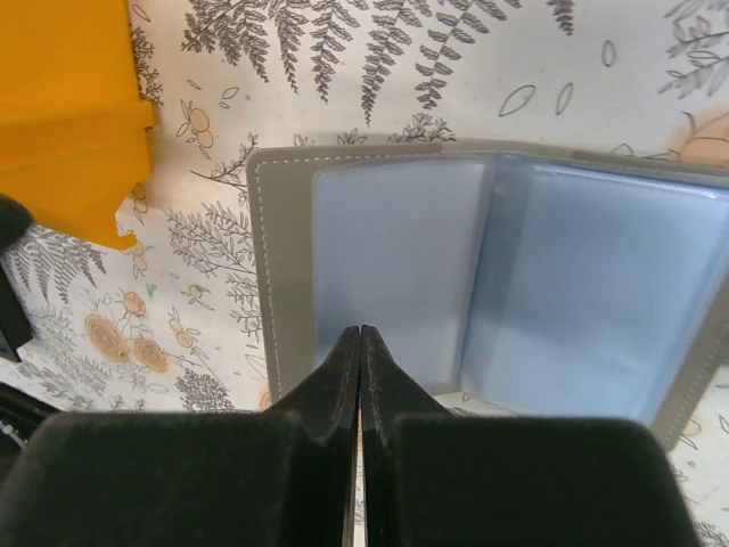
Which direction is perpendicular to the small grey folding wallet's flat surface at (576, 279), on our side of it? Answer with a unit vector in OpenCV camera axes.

(-0.40, 0.42, -0.81)

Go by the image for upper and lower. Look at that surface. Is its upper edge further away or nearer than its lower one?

nearer

